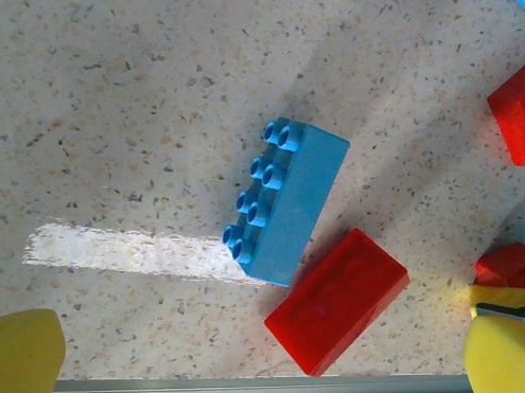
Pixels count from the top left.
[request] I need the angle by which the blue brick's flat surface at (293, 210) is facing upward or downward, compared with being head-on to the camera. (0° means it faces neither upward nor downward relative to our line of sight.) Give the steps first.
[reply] Normal (right, down, forward): (0.30, 0.27, -0.92)
Result: 19° down
